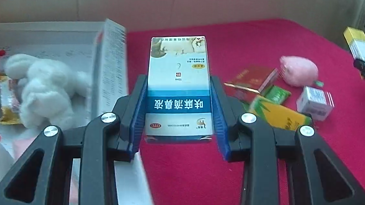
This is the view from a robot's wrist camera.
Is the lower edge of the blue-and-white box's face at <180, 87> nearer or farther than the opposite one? nearer
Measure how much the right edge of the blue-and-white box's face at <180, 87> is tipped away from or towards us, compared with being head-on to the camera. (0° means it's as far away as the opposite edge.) 2 degrees towards
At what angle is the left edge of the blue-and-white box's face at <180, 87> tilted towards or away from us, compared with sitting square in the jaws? 3 degrees away
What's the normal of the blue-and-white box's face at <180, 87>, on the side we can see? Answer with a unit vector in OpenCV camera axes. x=-0.03, y=-0.32, z=-0.95
